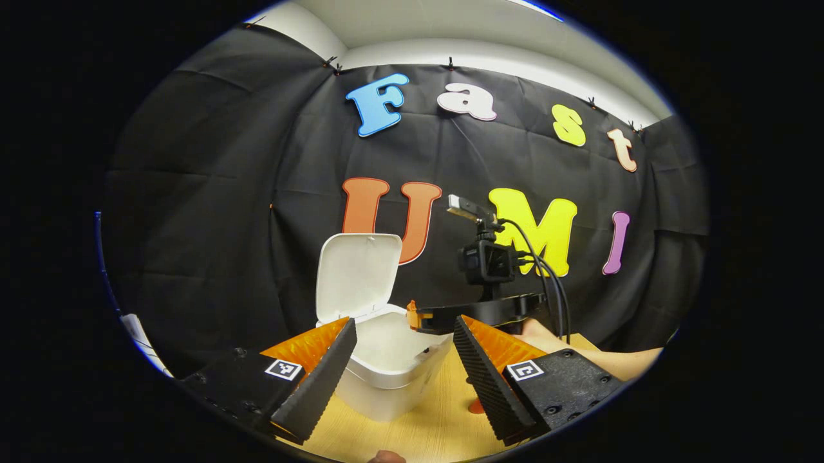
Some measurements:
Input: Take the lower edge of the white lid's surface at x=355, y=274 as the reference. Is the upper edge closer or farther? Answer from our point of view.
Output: closer
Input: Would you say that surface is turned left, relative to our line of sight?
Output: no
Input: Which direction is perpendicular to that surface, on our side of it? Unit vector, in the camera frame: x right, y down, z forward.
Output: [0.81, 0.20, -0.56]
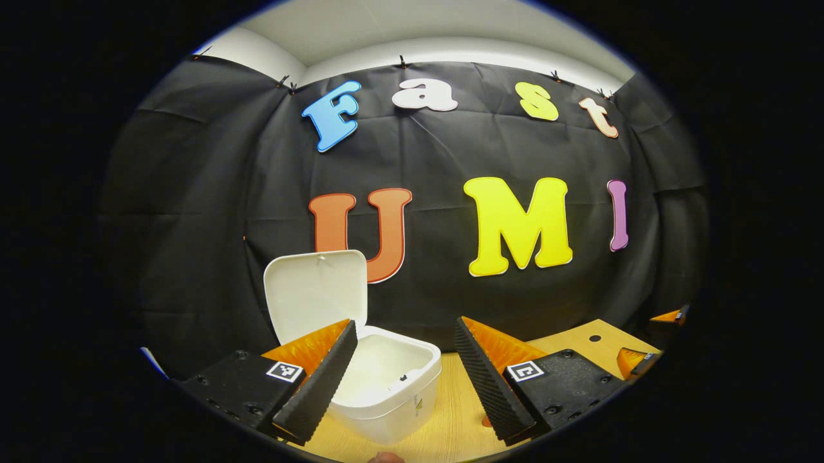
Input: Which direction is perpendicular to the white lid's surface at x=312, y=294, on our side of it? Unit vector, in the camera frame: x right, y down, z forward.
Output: [0.83, 0.03, -0.55]
